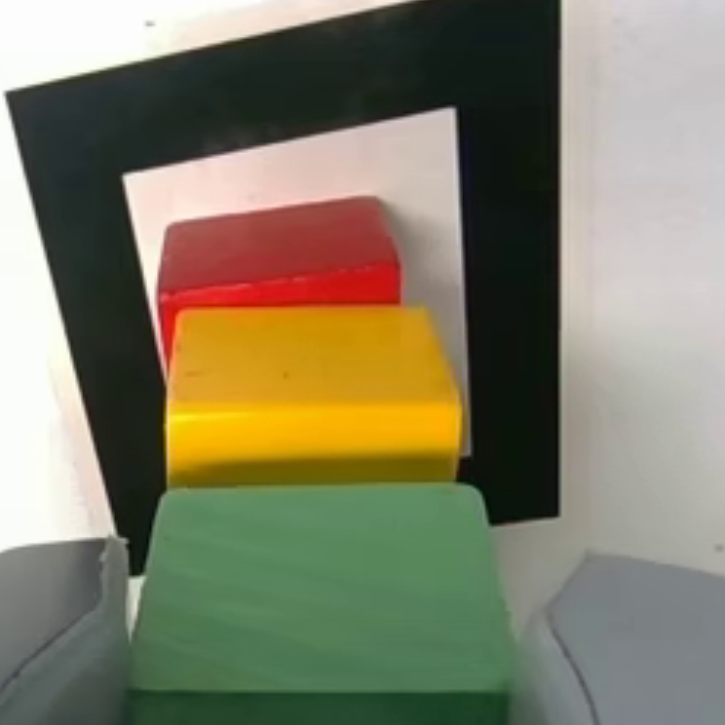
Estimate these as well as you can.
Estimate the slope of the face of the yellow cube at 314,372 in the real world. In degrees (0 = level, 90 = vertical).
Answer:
88 deg
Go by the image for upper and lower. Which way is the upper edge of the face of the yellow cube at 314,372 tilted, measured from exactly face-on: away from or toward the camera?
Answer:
Away from the camera
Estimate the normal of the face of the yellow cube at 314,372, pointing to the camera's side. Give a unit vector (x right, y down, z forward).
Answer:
[0.00, -0.91, -0.41]
